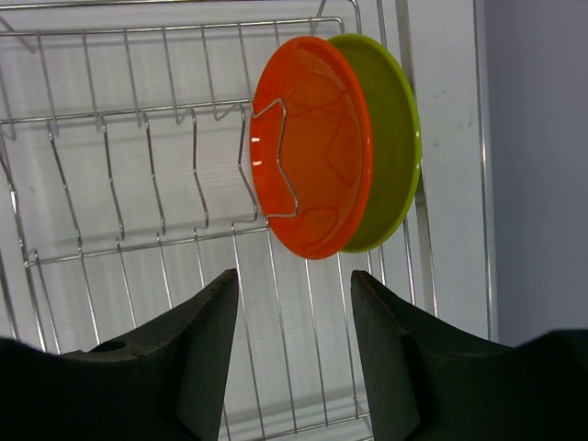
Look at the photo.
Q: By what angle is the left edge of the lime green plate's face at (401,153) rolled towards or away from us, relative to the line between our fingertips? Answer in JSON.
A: {"direction": "away", "degrees": 37}
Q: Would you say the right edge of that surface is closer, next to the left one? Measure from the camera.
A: Yes.
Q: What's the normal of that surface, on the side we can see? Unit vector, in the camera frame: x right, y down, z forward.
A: x=-0.61, y=-0.01, z=-0.80
